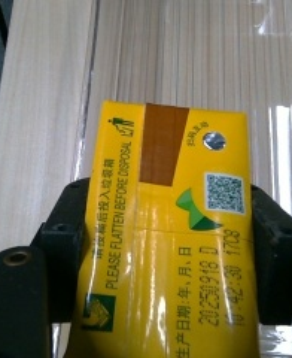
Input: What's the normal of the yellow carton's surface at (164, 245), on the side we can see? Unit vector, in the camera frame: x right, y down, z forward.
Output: (0.03, -0.35, -0.94)
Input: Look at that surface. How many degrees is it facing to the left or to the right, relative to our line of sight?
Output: 5° to the right
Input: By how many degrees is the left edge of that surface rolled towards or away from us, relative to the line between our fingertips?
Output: 2° away from us
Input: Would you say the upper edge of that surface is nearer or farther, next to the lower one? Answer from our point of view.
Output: Farther
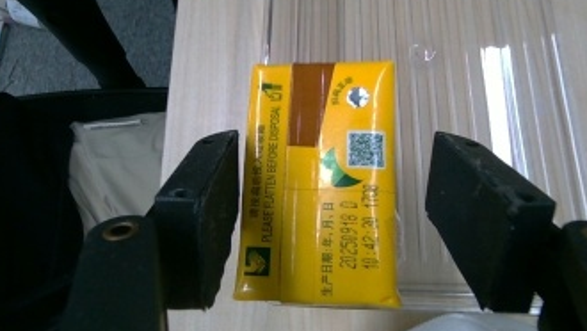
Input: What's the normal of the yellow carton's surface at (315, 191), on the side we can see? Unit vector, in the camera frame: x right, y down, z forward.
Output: (-0.14, -0.20, -0.97)
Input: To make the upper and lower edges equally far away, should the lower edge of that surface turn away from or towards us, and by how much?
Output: Turn it 8° away from us
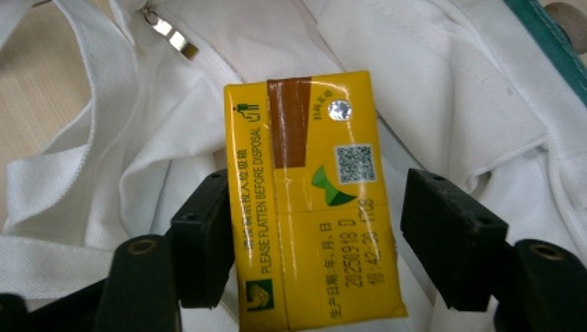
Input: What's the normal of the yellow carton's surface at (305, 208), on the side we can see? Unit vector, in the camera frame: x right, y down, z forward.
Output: (0.01, -0.18, -0.98)
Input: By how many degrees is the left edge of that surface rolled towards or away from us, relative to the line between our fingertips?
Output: 0°
